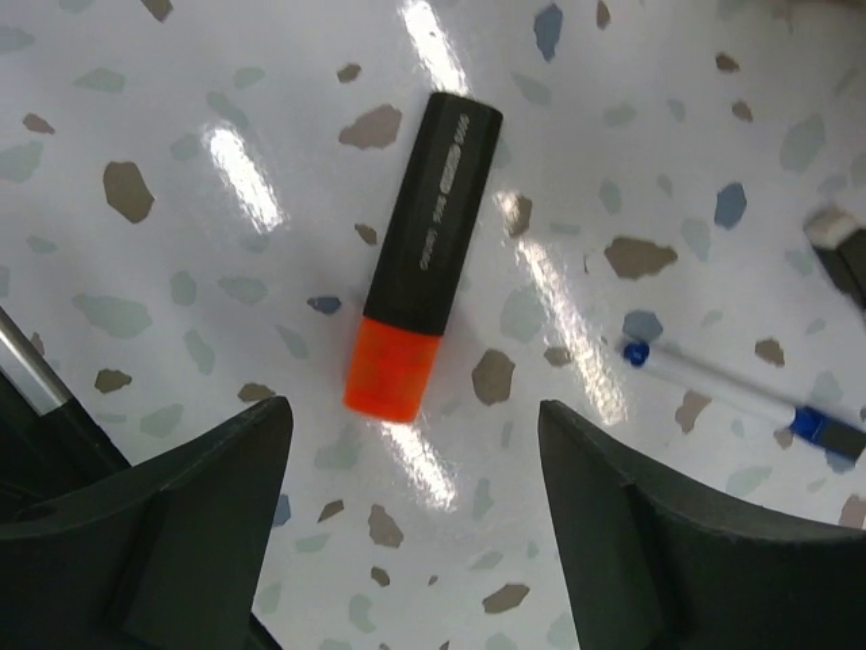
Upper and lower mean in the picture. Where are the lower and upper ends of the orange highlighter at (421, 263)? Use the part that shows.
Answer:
(379, 418) and (465, 98)
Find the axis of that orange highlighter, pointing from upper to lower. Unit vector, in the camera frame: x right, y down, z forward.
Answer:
x=-0.27, y=0.95, z=0.17
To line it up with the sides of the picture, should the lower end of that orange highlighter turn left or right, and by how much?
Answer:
Turn it 15° right
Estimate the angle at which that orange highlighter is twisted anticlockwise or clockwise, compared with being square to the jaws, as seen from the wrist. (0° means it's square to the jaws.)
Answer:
19° clockwise
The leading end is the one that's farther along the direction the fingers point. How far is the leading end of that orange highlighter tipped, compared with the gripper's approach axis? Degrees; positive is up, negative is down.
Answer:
52
